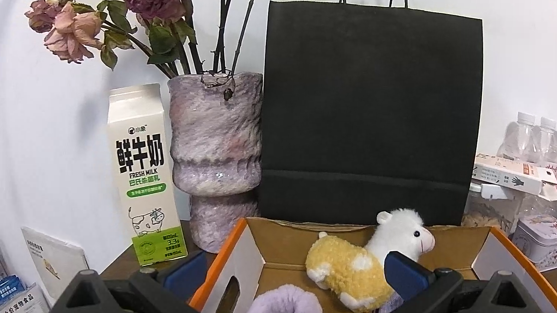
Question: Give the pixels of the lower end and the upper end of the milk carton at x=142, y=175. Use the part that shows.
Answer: x=163, y=261 and x=132, y=86

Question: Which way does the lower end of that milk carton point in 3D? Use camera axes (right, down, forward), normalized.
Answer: [0.05, 0.97, 0.22]

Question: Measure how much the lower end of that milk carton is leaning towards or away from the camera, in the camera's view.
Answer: 14° away

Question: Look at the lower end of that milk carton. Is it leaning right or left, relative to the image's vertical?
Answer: right

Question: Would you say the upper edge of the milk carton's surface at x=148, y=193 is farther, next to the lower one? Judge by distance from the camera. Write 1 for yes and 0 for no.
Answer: 0

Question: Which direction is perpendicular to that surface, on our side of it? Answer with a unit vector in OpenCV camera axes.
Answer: [0.45, 0.20, -0.87]

